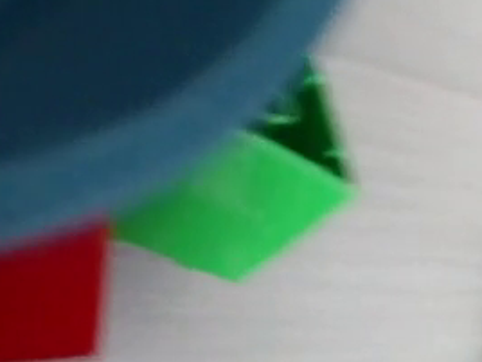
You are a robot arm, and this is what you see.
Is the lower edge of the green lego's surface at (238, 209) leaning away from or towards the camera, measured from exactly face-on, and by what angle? 50 degrees away.
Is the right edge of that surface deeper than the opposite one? Yes.
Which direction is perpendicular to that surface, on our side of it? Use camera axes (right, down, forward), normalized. (0.18, 0.73, -0.66)
